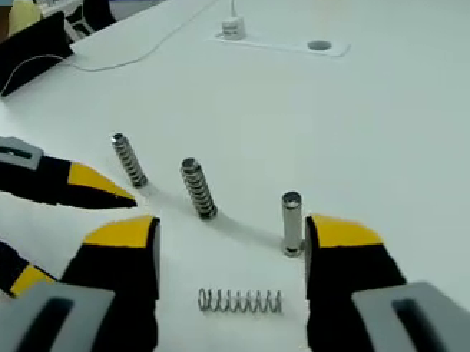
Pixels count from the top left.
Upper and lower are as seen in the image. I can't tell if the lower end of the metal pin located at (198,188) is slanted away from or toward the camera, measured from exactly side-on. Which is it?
Away from the camera

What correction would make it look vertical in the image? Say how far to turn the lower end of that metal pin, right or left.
Turn it left by 20 degrees

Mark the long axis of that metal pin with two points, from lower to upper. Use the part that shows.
(209,218) and (187,158)

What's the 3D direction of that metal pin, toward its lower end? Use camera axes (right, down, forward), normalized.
x=0.16, y=0.70, z=0.70

